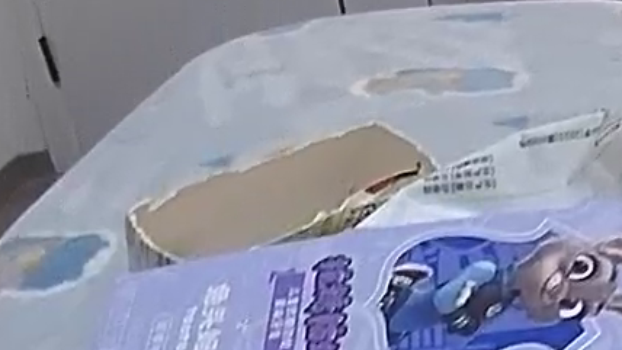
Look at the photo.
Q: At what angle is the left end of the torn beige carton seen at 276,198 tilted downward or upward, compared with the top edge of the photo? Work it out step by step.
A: Ends: left 127,250; right 428,153
Result: downward by 18 degrees
